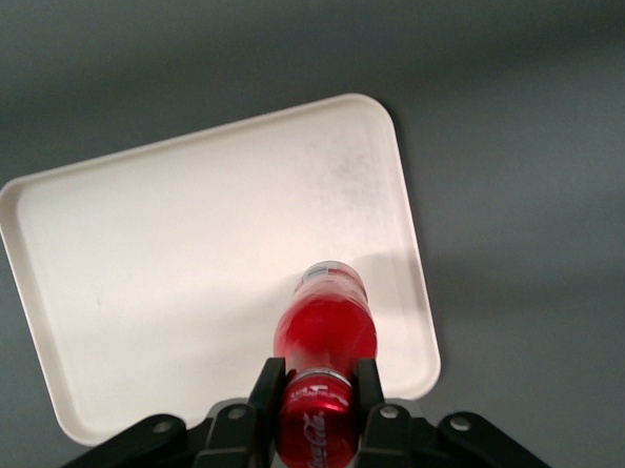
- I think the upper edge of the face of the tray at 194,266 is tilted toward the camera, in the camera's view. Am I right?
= yep
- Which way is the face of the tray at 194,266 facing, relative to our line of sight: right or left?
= left
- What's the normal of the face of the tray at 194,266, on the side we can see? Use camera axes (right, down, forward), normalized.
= (-0.17, 0.10, -0.98)
